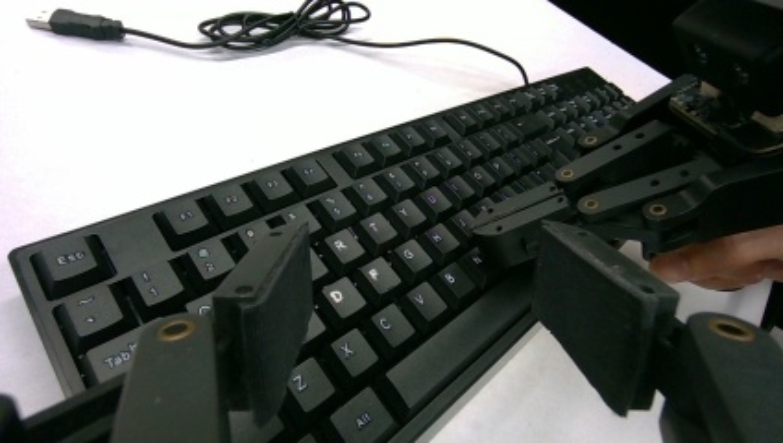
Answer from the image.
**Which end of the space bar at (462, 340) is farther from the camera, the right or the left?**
The right end

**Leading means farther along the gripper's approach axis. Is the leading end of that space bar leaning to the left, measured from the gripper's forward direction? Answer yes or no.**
No

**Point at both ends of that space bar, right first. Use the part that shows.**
(532, 277) and (389, 405)

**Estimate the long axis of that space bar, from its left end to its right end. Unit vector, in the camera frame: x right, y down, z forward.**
x=0.72, y=-0.38, z=0.59

